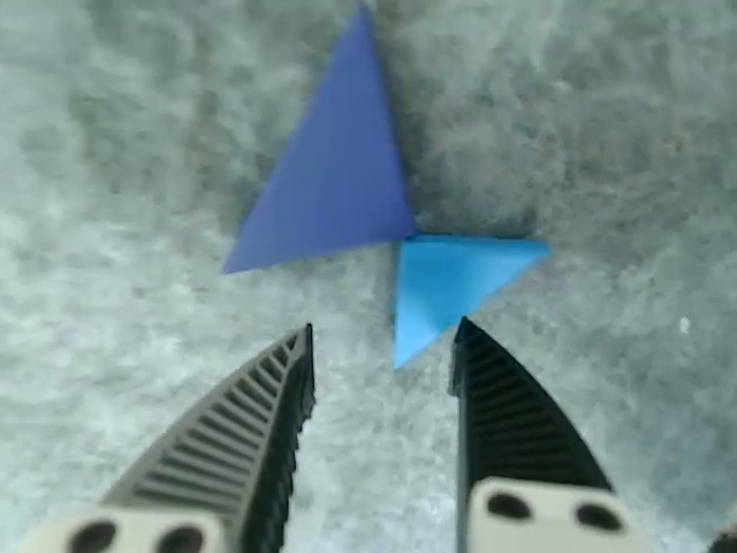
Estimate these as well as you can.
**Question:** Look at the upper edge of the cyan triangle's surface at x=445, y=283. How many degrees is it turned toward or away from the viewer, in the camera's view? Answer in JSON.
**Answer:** {"direction": "toward", "degrees": 23}

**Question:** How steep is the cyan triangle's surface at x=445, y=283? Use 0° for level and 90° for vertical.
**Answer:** 1 deg

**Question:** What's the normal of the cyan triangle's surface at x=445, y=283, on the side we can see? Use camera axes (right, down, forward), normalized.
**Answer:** x=-0.08, y=0.38, z=-0.92

